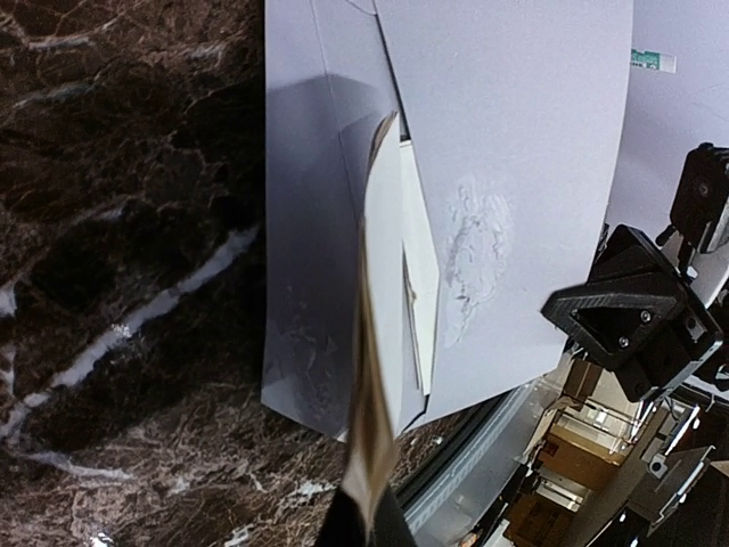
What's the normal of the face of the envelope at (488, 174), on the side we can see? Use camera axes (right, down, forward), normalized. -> [0.24, 0.59, -0.77]
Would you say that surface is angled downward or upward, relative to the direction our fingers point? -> Down
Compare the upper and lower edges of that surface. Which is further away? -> Lower
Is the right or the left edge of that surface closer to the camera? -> Left
